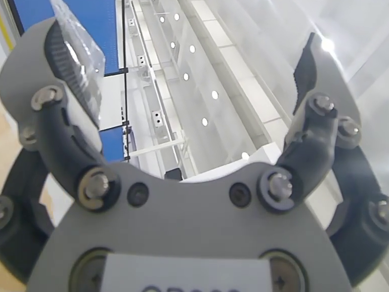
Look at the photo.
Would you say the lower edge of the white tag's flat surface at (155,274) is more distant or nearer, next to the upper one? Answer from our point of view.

nearer

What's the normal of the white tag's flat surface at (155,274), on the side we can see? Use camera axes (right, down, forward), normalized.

[-0.01, -0.50, -0.86]

